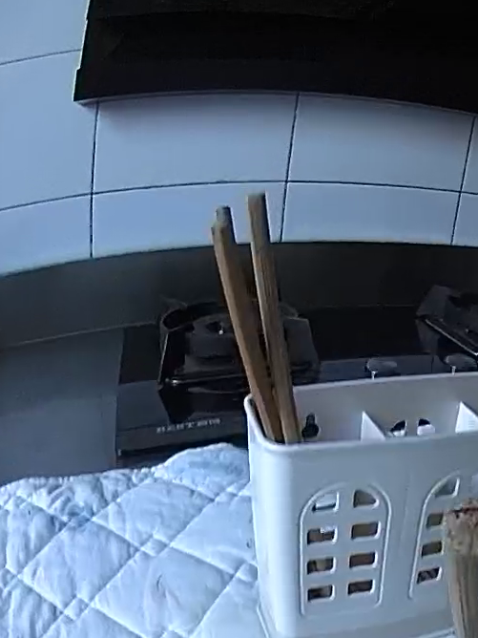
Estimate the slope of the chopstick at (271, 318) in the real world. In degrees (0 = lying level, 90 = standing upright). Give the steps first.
Ends: upper (255, 192); lower (293, 443)
Axis, lower to upper (right, down, forward): [-0.20, -0.93, -0.30]
Up: [-0.02, -0.96, -0.29]
Result: 80 deg
